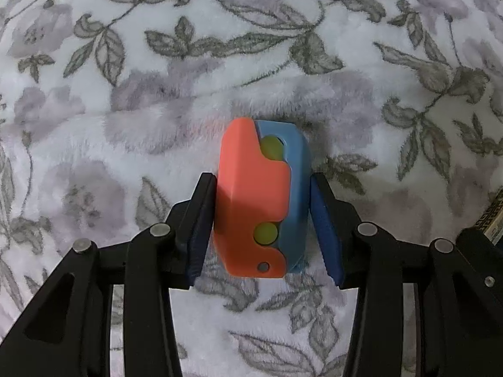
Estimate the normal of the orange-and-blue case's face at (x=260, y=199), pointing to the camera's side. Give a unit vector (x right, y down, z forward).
x=0.09, y=-0.04, z=-1.00

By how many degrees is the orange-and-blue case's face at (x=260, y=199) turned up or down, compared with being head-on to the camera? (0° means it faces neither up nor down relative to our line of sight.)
0 deg

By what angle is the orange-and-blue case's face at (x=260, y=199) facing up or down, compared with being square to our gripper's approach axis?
34 deg up

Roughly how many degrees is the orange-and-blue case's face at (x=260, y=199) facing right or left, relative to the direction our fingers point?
7 deg right

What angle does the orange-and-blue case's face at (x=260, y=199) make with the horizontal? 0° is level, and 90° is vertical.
5 deg

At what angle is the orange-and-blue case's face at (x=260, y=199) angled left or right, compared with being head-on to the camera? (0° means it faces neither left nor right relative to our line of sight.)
7 deg right

